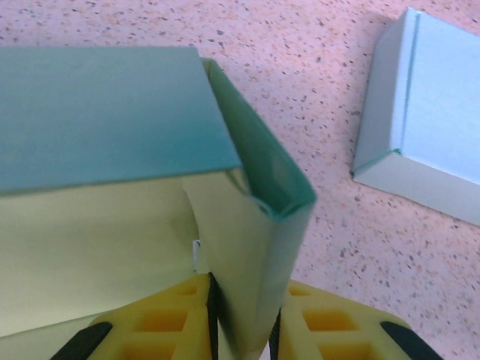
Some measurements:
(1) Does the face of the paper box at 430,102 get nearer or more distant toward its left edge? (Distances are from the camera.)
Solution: nearer
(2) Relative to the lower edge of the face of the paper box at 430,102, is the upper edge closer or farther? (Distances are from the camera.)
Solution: farther
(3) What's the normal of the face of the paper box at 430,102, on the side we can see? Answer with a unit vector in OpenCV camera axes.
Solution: [0.15, -0.25, -0.96]
